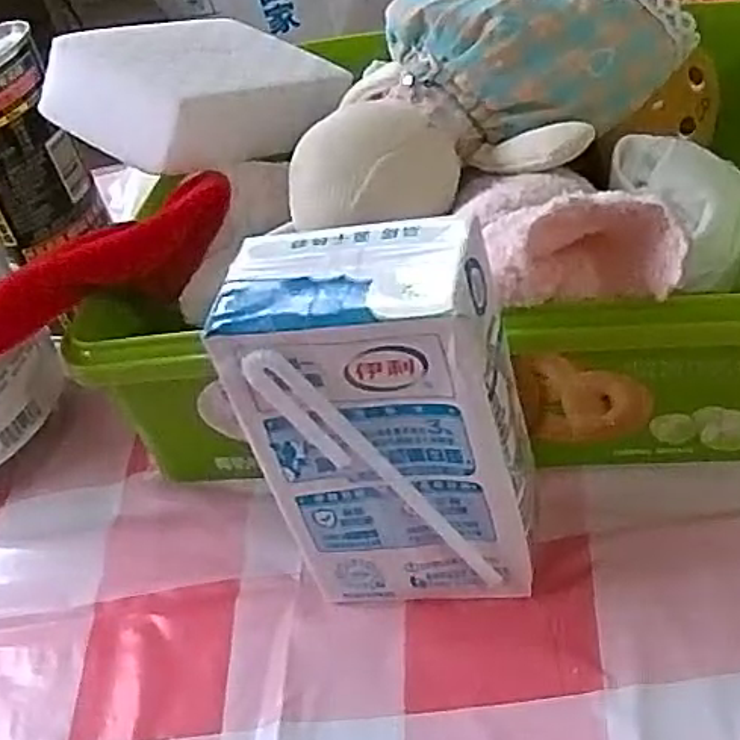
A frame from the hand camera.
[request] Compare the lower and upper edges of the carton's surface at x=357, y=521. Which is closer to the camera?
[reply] The upper edge
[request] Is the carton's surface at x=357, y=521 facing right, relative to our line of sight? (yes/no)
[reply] No
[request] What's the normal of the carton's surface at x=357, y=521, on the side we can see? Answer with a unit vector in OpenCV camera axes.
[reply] (-0.16, 0.66, -0.73)
